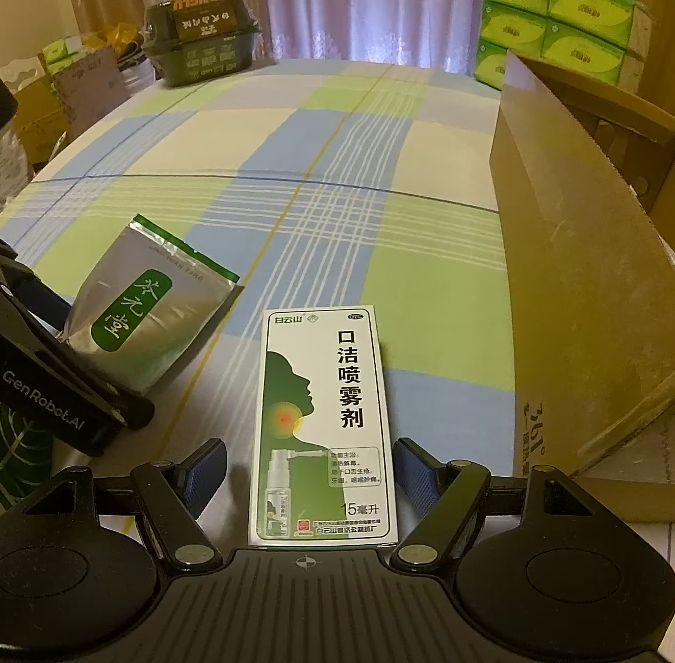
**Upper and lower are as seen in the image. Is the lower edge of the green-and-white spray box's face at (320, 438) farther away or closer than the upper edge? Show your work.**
Normal (right, down, forward): [-0.01, -0.61, -0.79]
Result: Closer

